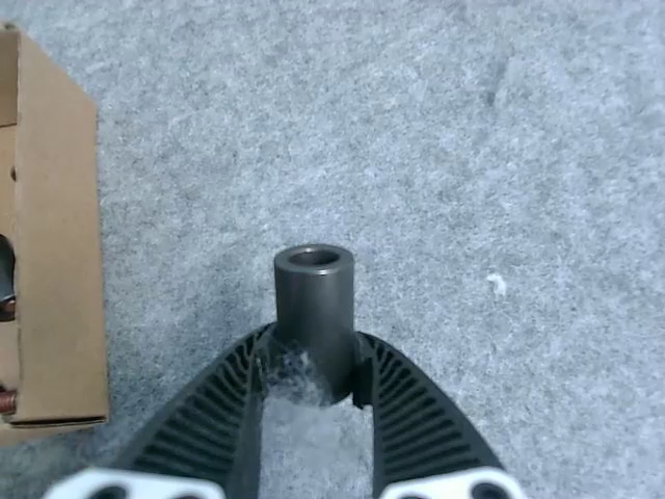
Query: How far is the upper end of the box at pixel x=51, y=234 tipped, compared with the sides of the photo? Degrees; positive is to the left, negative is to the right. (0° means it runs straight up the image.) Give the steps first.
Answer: Ends: upper x=44, y=28; lower x=62, y=433
Result: 3
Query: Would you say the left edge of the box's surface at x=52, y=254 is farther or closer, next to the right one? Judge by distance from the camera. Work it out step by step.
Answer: Normal (right, down, forward): [0.98, -0.19, -0.06]
Result: Closer.
